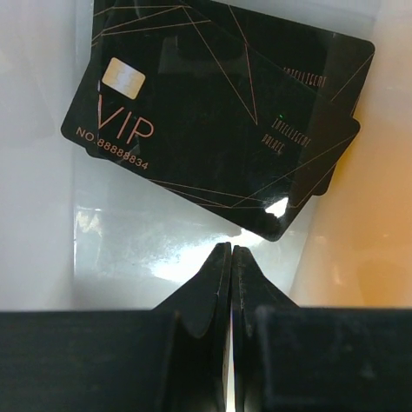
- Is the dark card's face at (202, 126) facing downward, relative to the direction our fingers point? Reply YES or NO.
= NO
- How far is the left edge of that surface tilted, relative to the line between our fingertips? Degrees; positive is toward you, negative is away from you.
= 5
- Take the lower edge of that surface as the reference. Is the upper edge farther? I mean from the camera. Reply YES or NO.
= NO
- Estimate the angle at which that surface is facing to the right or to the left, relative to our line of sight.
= 1 deg right.
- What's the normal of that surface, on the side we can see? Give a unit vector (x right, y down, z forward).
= [0.02, 0.42, -0.91]
